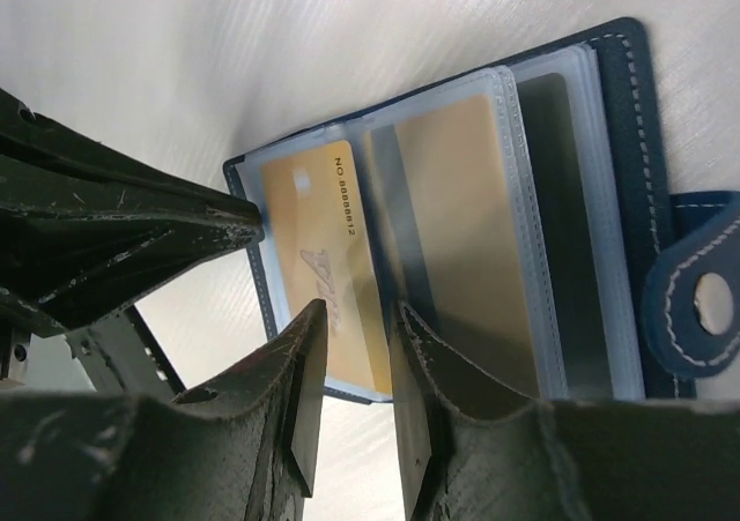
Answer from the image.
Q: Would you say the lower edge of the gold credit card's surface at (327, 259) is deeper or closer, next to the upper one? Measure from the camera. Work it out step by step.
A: Normal (right, down, forward): [-0.68, 0.25, -0.69]
Result: deeper
